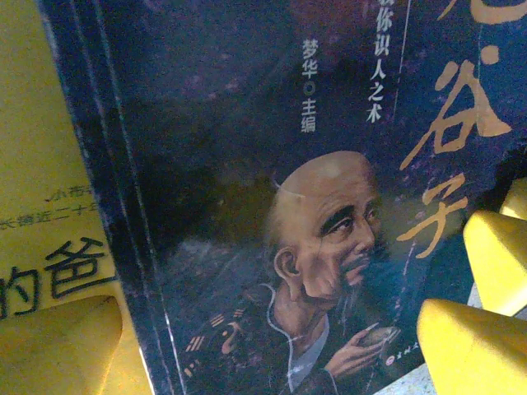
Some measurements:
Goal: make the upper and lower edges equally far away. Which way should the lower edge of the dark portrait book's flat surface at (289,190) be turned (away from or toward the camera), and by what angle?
turn it 24 degrees toward the camera
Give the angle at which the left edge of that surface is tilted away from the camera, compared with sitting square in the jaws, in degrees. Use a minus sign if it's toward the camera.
-24
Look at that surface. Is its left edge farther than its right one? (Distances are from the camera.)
no
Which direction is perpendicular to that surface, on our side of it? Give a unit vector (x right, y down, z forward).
[0.40, 0.38, -0.84]
